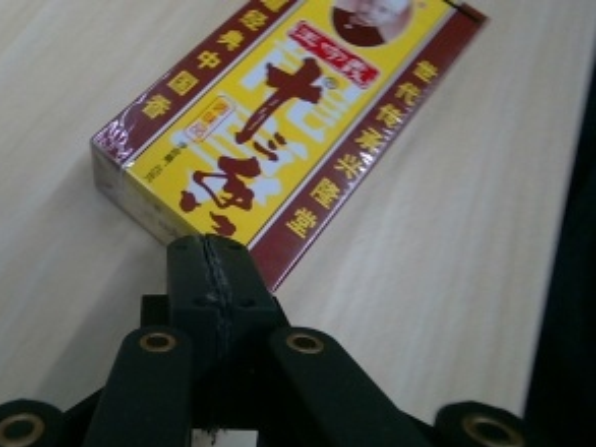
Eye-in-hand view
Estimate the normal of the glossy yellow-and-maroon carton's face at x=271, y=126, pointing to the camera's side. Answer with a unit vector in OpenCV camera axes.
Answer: (0.34, -0.28, -0.90)
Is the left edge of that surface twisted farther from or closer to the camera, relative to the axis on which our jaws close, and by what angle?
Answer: 4 degrees closer to the camera
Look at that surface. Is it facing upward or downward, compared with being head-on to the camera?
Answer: upward
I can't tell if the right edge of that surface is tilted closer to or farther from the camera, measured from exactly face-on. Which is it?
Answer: farther from the camera
